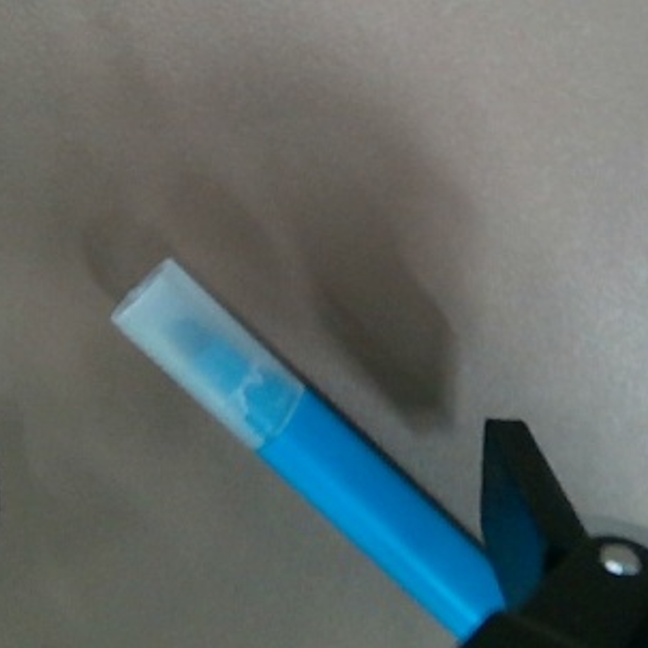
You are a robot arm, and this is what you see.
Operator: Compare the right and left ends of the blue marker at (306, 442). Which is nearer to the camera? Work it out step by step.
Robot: Ends: left (140, 284); right (493, 619)
Axis, right to left (right, down, forward): [-0.68, -0.66, -0.31]
Result: Left
